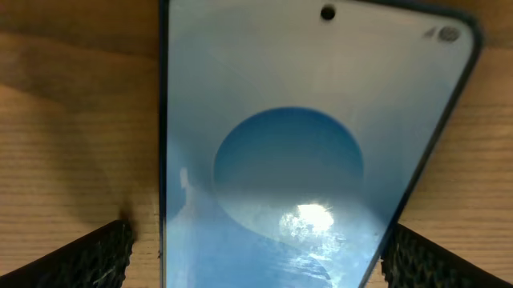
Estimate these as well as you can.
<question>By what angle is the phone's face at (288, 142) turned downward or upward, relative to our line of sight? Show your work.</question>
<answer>Normal (right, down, forward): [-0.01, 0.41, -0.91]
Result: Downward by 24 degrees</answer>
